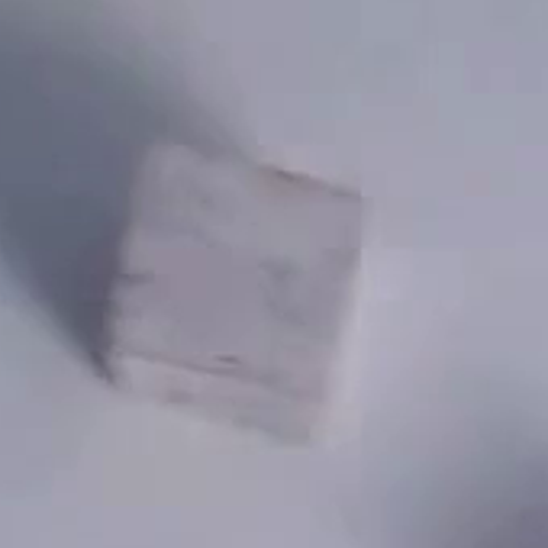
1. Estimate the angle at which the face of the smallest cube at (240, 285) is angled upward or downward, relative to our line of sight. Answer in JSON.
{"direction": "up", "degrees": 15}
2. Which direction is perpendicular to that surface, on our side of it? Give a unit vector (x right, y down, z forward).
(0.07, -0.27, -0.96)
